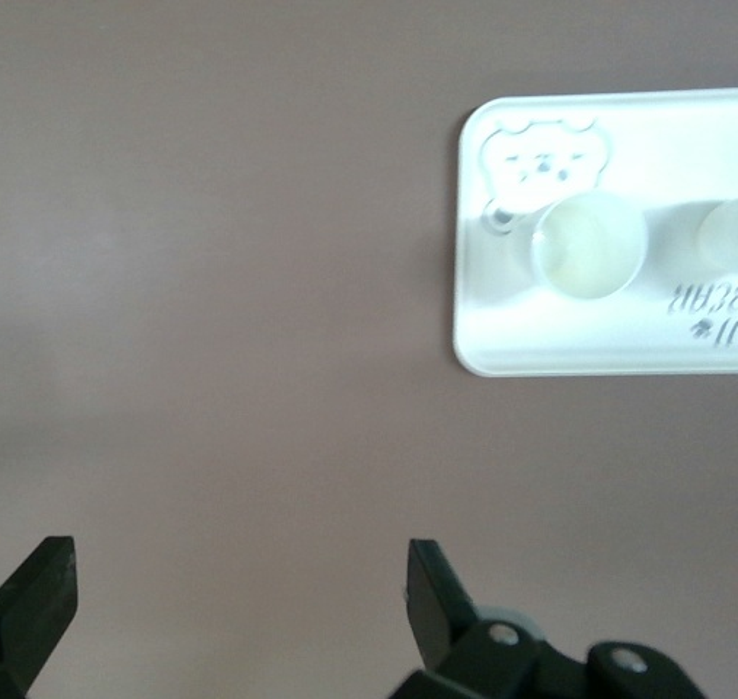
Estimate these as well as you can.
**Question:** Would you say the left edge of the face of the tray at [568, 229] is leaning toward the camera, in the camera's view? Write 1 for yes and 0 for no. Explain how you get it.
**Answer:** Normal (right, down, forward): [0.11, 0.17, -0.98]
Result: 1

